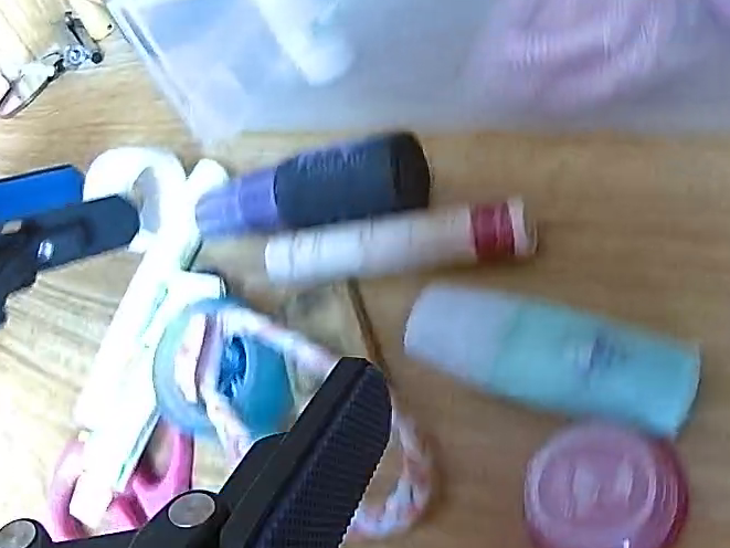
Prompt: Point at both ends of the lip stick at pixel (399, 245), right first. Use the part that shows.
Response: (534, 226) and (265, 264)

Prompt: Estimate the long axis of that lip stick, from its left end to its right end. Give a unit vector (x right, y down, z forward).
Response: x=0.89, y=-0.12, z=-0.45

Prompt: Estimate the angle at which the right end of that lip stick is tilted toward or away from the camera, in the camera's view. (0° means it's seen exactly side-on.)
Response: toward by 25°

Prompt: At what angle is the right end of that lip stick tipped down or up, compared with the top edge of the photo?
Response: up by 8°

